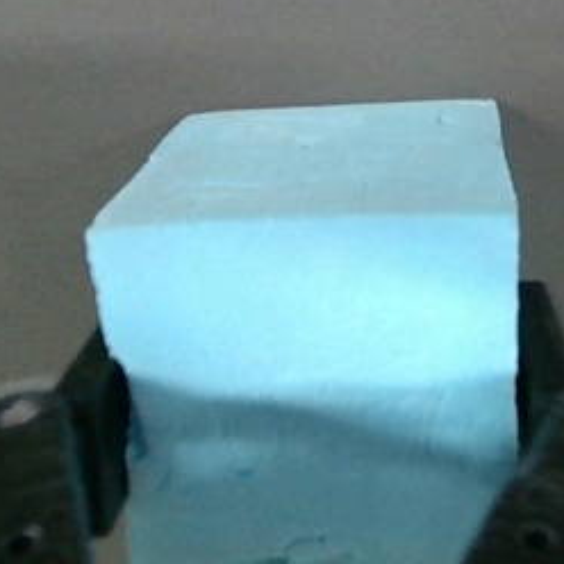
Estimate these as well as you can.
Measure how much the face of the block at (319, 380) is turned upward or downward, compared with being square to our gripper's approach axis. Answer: 7 deg downward
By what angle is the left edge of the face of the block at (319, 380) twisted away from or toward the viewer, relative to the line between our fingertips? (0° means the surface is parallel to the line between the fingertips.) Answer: 2 deg away from the viewer
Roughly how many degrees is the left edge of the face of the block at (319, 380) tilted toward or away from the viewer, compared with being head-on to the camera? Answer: 7 deg away from the viewer
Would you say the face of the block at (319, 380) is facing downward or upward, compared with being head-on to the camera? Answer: downward
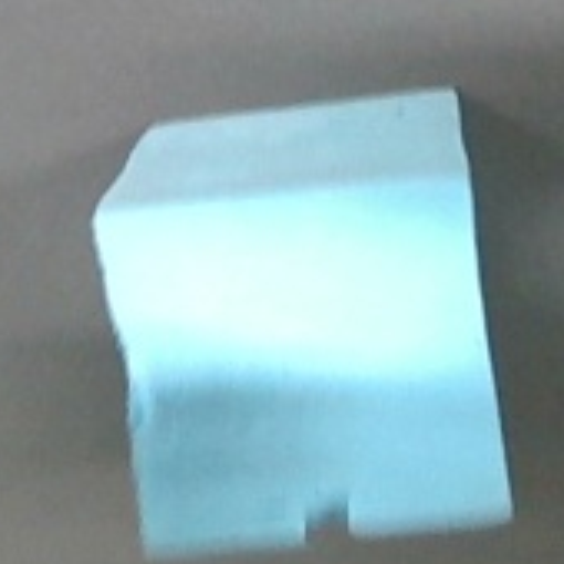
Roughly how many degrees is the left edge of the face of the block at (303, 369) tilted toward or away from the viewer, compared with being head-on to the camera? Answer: 7 deg away from the viewer
